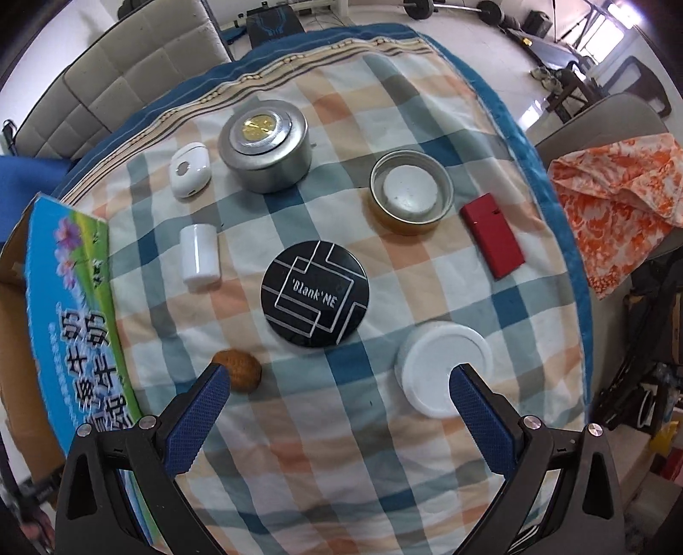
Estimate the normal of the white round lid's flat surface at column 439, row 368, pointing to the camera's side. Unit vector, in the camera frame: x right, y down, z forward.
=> (-0.06, -0.08, -1.00)
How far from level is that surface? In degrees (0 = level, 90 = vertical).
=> 2°
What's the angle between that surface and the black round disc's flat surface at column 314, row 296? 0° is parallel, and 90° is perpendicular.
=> 4°
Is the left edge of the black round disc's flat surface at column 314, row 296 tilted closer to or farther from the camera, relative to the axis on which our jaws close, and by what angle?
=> farther from the camera by 2°
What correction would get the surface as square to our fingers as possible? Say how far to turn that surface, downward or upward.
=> turn it downward by 20°
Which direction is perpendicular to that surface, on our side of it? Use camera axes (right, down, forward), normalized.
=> (-0.03, -0.14, -0.99)
